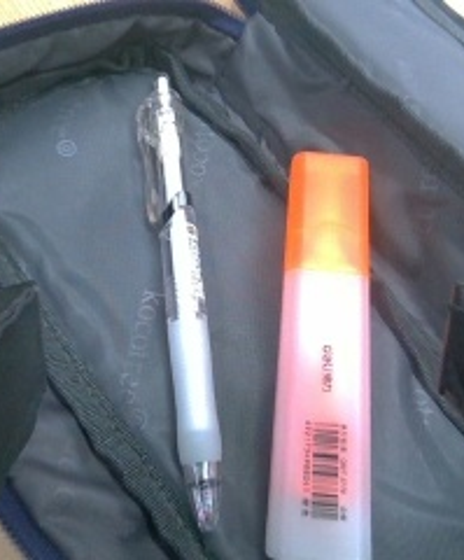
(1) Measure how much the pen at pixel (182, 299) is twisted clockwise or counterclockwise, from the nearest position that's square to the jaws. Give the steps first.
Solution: Ends: upper (153, 76); lower (213, 529)
Axis, lower to upper (right, down, forward): [-0.16, -0.90, 0.40]
Fingers: [-0.07, -0.31, 0.95]
Result: CCW by 11°.
